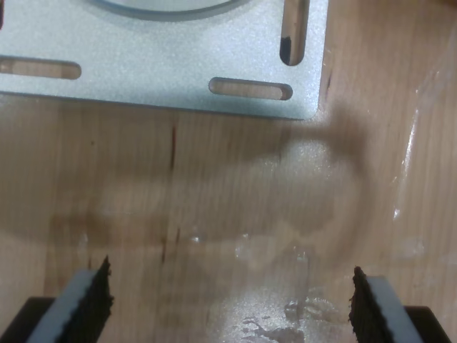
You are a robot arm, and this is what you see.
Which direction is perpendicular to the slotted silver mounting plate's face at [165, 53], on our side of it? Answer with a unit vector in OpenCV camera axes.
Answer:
[0.08, 0.15, -0.98]
